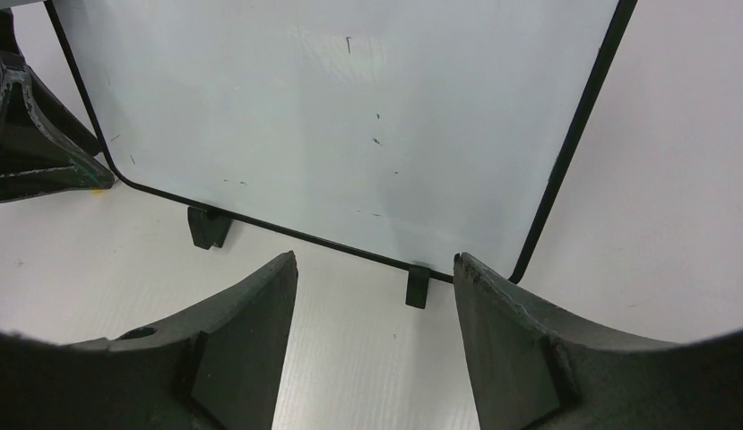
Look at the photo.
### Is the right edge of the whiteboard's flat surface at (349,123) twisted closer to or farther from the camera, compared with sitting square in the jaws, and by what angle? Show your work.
Normal (right, down, forward): [-0.32, 0.58, -0.75]
Line between the fingertips: [1.00, 0.00, -0.02]
Result: Closer to the camera by 18 degrees.

